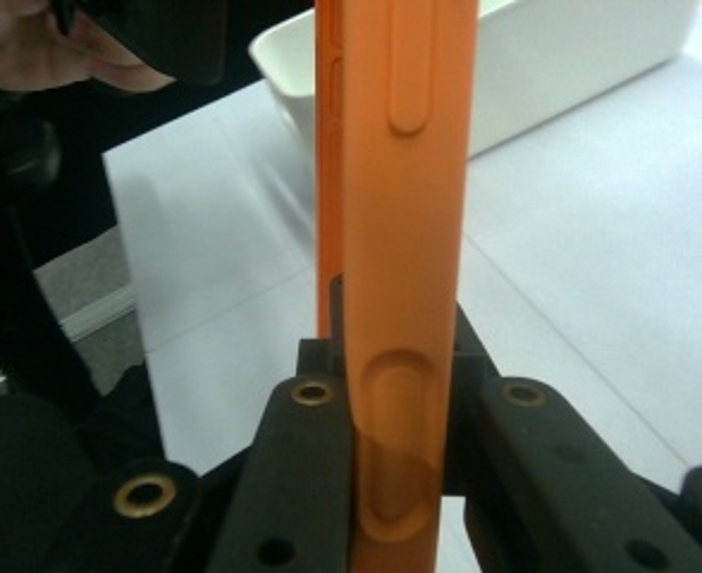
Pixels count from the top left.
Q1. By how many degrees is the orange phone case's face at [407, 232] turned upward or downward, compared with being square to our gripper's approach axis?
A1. 0 degrees

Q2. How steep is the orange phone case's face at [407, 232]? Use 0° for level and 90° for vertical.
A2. 58 degrees

